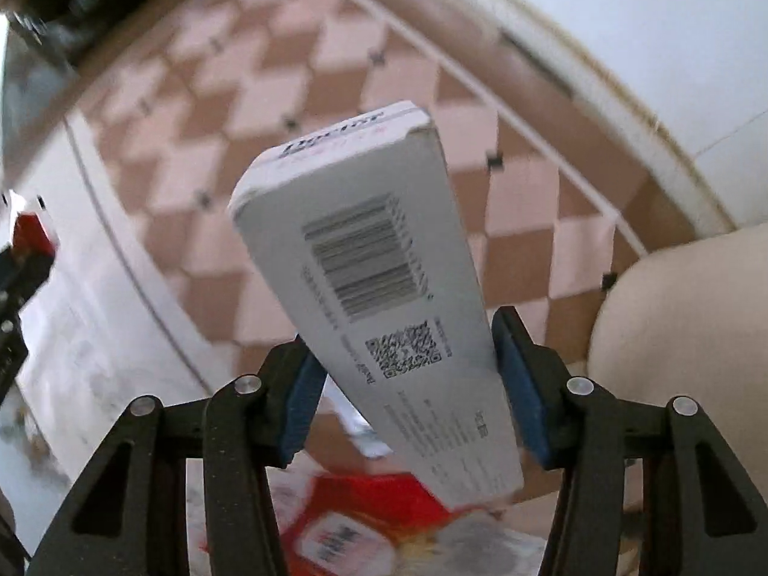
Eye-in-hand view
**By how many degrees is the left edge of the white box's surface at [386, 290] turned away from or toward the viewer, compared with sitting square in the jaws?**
9 degrees toward.

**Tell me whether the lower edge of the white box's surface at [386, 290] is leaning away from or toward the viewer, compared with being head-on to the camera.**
Away.

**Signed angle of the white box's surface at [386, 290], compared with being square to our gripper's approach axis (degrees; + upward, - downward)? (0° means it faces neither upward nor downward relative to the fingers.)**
-11

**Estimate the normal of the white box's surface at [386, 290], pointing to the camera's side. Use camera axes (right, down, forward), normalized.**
x=0.10, y=0.59, z=-0.80

